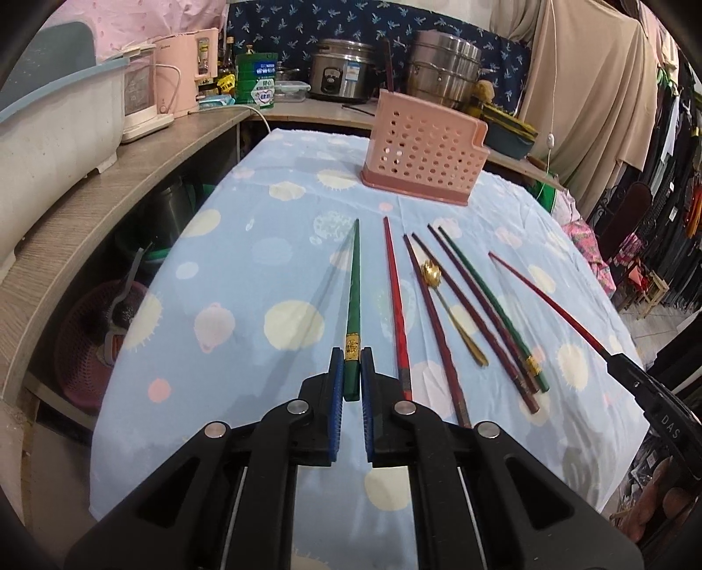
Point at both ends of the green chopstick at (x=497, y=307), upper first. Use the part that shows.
(x=439, y=227) and (x=546, y=391)
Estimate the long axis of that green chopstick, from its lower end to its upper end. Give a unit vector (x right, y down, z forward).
(-0.29, -0.74, 0.61)
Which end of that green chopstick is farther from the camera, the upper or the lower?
upper
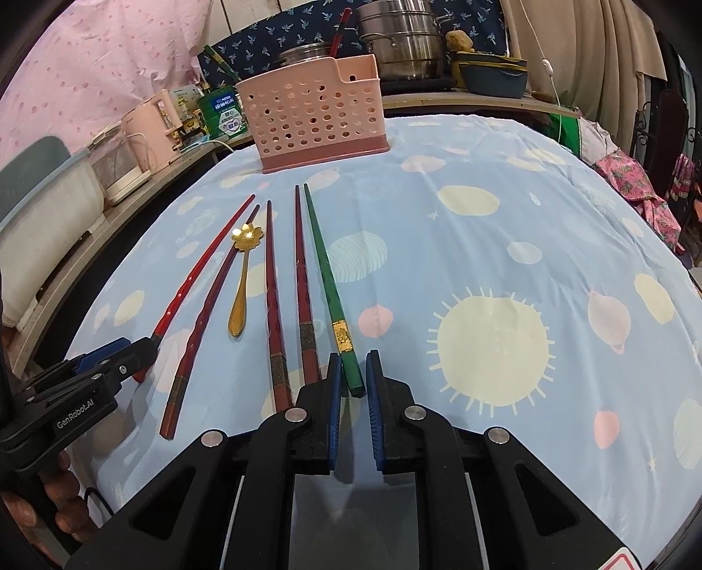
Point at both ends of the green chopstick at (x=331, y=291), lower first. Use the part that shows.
(x=359, y=398) and (x=305, y=183)
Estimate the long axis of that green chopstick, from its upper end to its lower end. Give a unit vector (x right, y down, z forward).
(0.22, 0.65, -0.73)
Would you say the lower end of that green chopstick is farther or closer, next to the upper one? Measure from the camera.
closer
